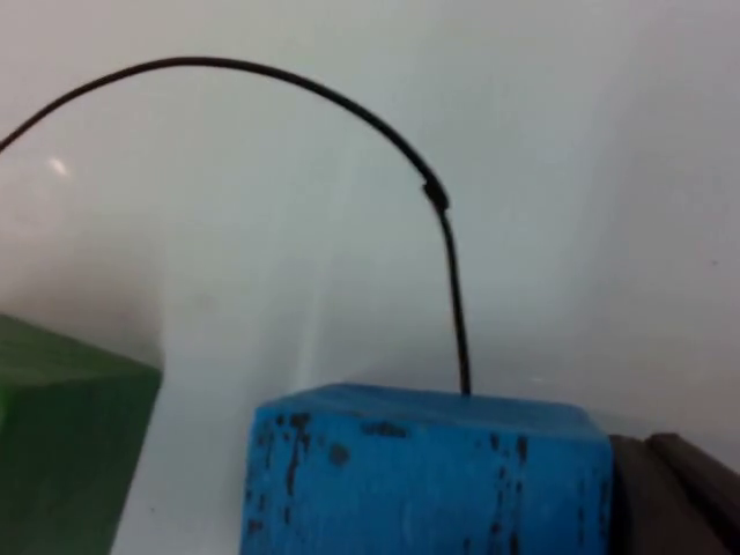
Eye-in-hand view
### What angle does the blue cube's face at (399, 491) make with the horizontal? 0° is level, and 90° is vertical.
3°.

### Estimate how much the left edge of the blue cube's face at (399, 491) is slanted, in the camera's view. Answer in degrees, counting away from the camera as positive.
7

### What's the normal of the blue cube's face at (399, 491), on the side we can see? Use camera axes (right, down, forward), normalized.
[-0.16, -0.17, -0.97]

